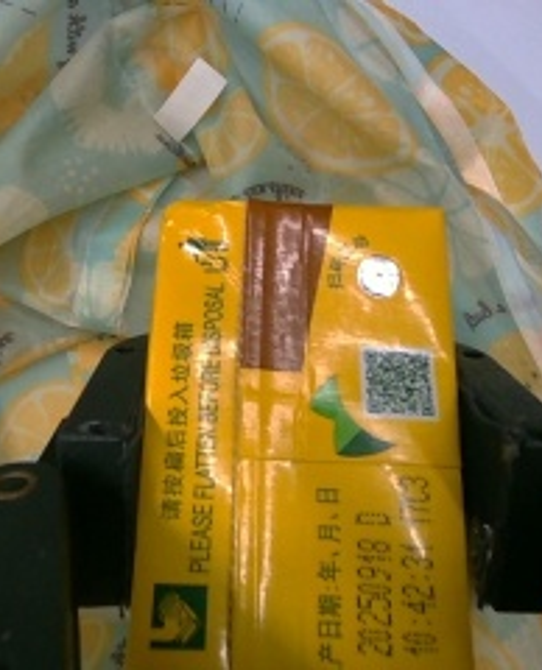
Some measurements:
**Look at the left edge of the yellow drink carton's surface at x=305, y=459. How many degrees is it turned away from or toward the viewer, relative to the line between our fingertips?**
0 deg

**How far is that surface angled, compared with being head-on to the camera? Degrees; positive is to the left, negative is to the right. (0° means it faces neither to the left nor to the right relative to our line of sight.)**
-7

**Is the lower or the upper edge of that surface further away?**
upper

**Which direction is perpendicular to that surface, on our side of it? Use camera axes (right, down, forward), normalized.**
x=0.07, y=-0.35, z=-0.93

